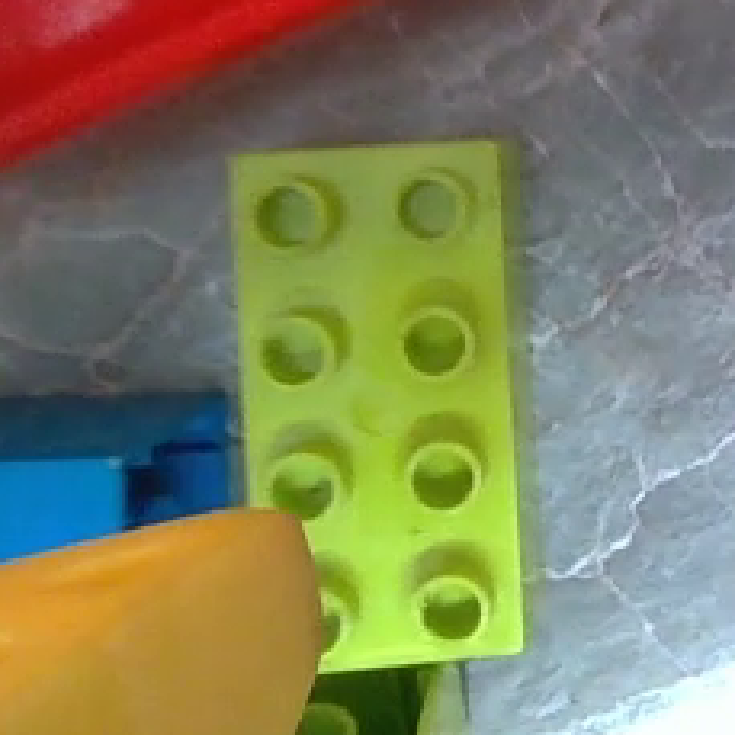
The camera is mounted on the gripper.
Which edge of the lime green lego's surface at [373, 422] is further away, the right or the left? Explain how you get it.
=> Normal (right, down, forward): x=-0.21, y=0.19, z=-0.96
Result: The left edge
